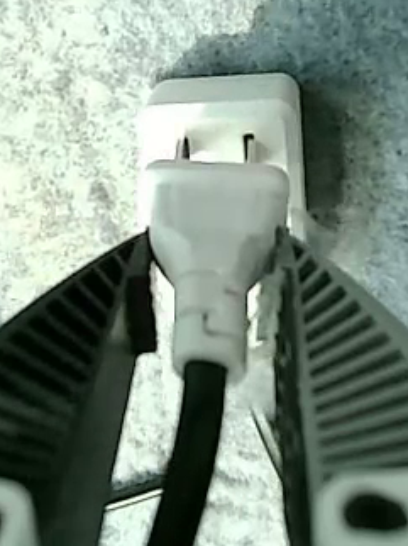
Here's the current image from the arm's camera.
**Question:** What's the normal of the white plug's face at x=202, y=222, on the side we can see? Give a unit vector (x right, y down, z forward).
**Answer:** x=-0.12, y=-0.15, z=-0.98

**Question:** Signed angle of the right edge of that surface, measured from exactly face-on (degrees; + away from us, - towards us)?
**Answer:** -7

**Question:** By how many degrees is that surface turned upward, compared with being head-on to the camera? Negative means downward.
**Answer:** 12

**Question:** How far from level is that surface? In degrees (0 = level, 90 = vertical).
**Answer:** 39 deg.

